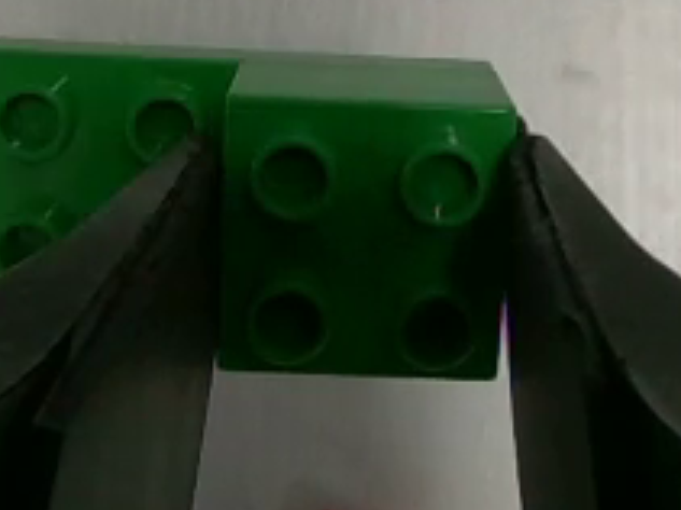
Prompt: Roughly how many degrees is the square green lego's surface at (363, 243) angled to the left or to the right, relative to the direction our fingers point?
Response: 2 degrees to the right

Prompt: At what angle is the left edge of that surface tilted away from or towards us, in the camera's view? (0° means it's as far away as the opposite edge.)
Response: 1 degree away from us

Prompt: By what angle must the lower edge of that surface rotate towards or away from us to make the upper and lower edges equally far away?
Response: Turn it 23 degrees towards us

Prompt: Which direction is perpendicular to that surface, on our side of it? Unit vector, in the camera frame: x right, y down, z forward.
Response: x=-0.04, y=0.39, z=-0.92

